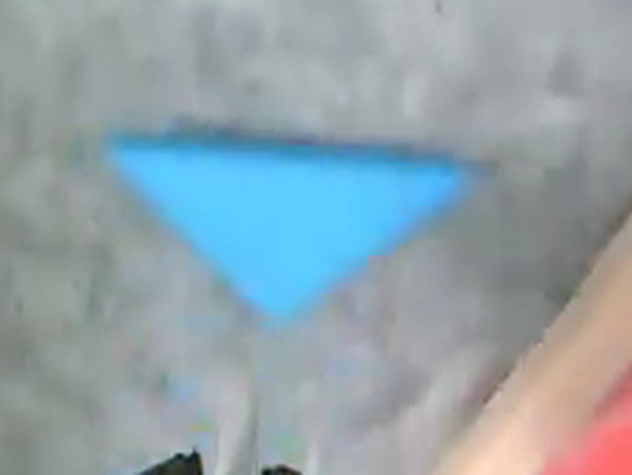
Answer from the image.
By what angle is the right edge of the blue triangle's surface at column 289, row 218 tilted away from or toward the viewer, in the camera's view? toward by 1 deg
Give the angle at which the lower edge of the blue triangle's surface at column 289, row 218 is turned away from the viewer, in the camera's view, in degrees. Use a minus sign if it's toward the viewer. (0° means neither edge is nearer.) 19
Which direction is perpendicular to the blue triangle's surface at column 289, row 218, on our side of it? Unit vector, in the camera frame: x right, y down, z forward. [0.00, 0.34, -0.94]
